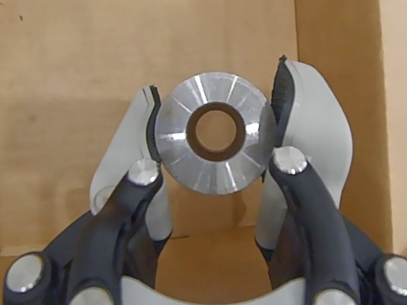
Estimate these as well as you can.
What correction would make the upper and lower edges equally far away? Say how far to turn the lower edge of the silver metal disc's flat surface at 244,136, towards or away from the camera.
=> turn it away from the camera by 3°
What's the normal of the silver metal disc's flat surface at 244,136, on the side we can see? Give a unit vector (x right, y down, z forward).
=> (-0.01, 0.00, -1.00)
